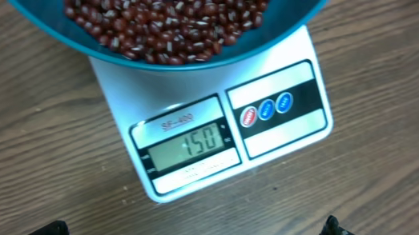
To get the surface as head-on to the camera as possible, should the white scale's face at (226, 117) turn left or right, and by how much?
turn it 13° left
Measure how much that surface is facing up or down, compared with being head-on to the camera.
2° down
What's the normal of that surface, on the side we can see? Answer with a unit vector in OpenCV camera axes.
(0.16, 0.04, -0.99)
